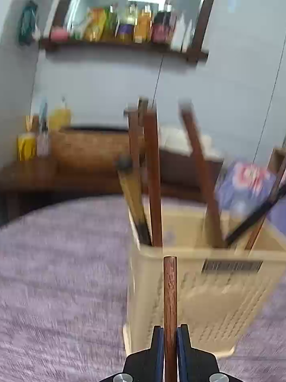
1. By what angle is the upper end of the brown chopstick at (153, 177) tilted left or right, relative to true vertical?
Left by 12 degrees.
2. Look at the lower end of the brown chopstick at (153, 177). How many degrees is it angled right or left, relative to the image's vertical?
Right by 4 degrees.
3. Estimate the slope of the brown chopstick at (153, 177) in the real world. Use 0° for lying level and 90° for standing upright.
75 degrees.
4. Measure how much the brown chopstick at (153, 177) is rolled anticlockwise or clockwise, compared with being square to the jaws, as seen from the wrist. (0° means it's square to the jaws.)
Anticlockwise by 2 degrees.
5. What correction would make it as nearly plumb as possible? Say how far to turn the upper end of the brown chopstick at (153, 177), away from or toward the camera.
Turn it away from the camera by 9 degrees.
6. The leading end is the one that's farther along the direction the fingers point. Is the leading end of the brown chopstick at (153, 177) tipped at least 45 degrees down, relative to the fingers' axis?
Yes.
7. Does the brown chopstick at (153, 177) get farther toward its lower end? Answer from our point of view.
Yes.
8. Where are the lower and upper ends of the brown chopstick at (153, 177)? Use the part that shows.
(157, 247) and (149, 108)
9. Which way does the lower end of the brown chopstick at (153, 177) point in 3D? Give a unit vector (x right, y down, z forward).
(0.09, 0.88, 0.47)
